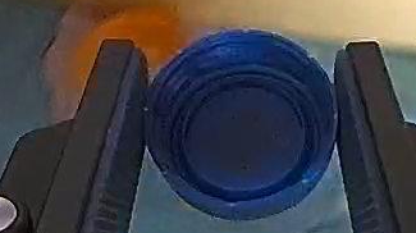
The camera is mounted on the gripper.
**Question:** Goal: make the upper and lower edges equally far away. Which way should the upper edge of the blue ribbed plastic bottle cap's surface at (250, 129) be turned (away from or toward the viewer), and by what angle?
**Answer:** Turn it 5 degrees away from the viewer

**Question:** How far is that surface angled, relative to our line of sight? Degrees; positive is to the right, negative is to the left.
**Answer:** -7

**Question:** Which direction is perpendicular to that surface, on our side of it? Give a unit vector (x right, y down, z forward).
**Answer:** (-0.18, 0.07, -0.98)

